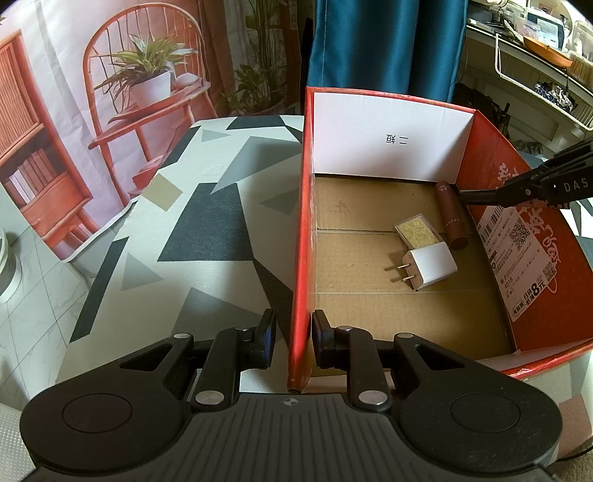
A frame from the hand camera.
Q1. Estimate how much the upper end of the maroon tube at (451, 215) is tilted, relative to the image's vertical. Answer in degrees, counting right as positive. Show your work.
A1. Ends: upper (440, 181); lower (461, 249)
Result: -17

